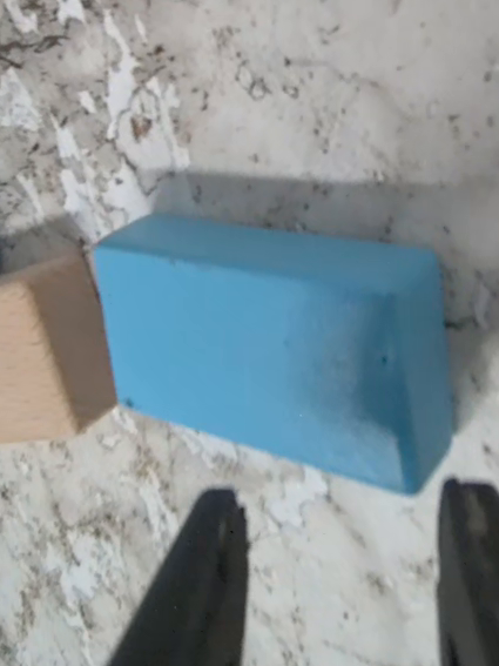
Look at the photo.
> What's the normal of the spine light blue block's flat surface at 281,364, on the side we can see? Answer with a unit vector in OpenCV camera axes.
[-0.60, 0.40, -0.70]
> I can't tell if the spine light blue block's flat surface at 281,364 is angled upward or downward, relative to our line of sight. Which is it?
down
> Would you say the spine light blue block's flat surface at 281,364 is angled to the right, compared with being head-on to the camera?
no
